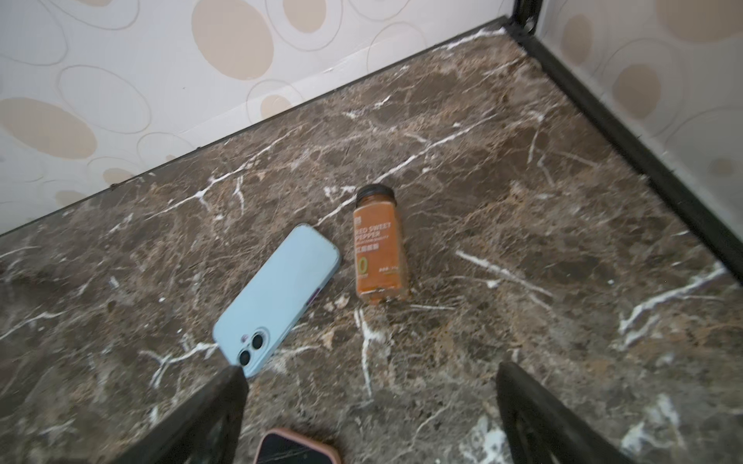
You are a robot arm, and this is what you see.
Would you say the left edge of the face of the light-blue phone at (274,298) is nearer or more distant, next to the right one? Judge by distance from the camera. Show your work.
Normal (right, down, forward): (-0.26, -0.44, -0.86)
Result: More distant
